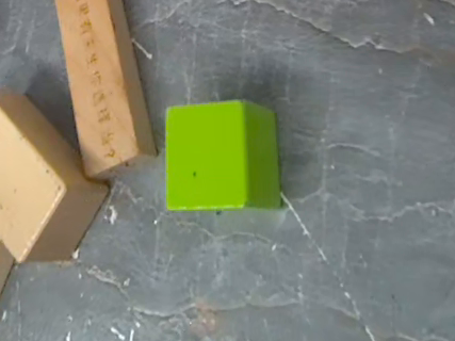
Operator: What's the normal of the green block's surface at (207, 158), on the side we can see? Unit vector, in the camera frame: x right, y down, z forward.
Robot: [-0.40, -0.04, -0.92]
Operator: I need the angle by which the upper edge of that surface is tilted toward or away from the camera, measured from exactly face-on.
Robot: 4° away
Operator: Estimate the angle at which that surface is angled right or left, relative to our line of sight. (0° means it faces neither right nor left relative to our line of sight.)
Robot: 25° left
